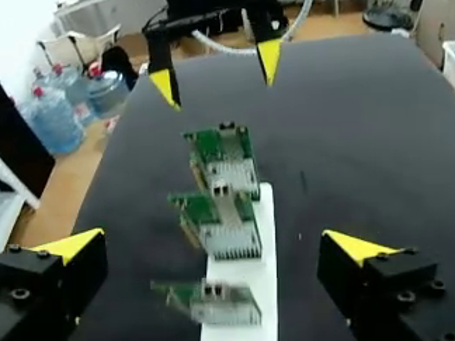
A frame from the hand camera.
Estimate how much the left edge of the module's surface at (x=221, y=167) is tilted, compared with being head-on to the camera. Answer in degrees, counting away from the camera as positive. 7
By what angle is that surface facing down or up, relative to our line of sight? 46° down
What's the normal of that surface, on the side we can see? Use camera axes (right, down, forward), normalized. [-0.07, 0.72, -0.69]
